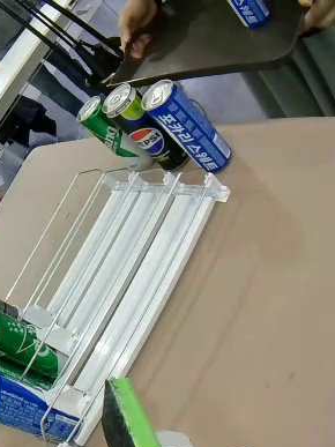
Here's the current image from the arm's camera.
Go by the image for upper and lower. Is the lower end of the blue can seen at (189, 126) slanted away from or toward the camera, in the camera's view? Away from the camera.
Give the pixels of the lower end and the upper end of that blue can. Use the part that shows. (224, 168) and (151, 86)
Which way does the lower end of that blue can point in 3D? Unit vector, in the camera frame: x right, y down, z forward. [0.59, 0.57, 0.56]
